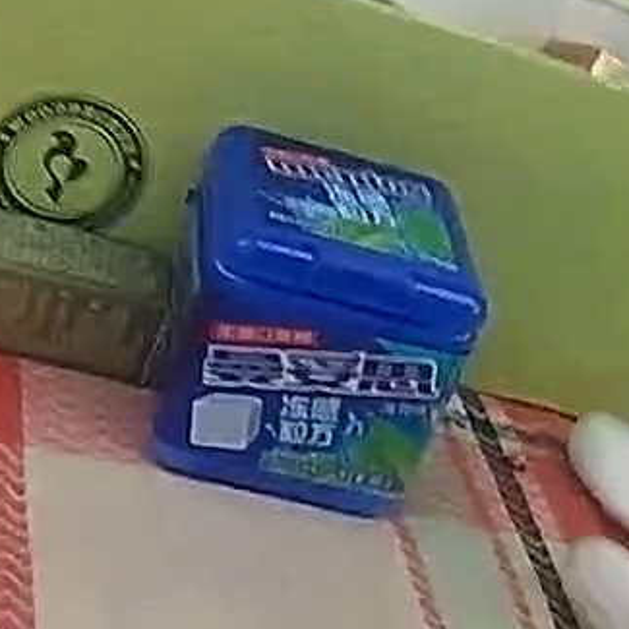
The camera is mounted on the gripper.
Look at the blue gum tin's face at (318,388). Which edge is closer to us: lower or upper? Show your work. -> Normal (right, down, forward): x=0.08, y=0.51, z=-0.86
Result: Upper.
